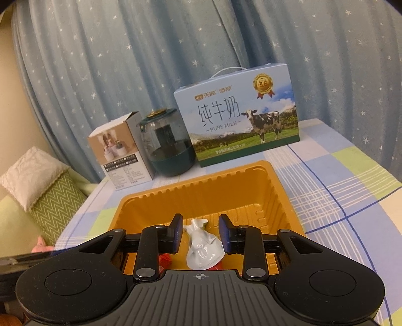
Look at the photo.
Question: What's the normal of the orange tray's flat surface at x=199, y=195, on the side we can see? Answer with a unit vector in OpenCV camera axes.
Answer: (-0.09, 0.32, -0.94)

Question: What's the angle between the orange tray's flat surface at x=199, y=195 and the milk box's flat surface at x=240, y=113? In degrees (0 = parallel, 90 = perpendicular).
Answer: 8 deg

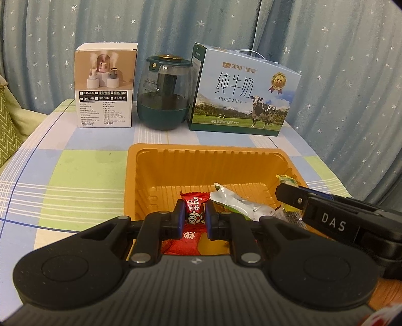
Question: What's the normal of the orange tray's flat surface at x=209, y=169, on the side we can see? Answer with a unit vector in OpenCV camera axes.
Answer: (0.24, 0.52, -0.82)

